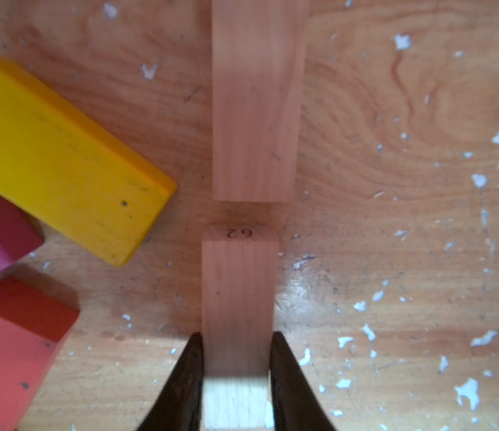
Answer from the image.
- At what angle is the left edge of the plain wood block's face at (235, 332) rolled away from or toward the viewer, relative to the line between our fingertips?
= 3° toward the viewer.
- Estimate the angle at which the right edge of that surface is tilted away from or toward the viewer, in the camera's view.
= 4° away from the viewer.
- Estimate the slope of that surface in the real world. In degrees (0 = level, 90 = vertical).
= 3°.
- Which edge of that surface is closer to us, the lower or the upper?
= The upper edge.
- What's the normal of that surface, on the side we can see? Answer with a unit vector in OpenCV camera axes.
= x=0.11, y=0.25, z=-0.96
